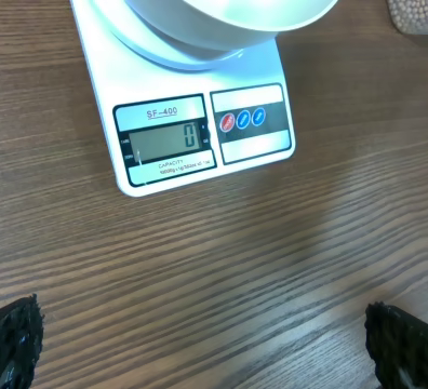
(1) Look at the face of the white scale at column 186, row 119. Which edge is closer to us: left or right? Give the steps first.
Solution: Normal (right, down, forward): x=0.45, y=0.04, z=-0.89
Result: the left edge
